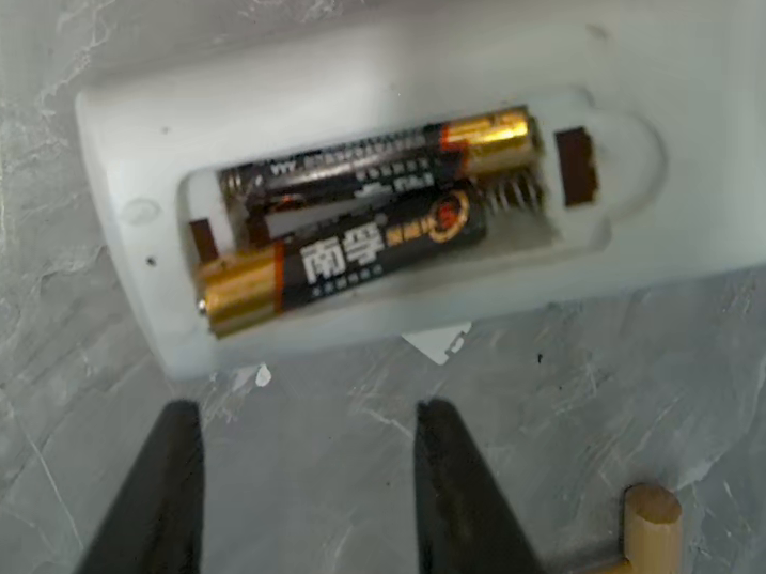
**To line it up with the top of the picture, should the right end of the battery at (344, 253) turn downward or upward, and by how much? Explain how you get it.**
Ends: right (487, 201); left (198, 305)
Result: Turn it 20 degrees down

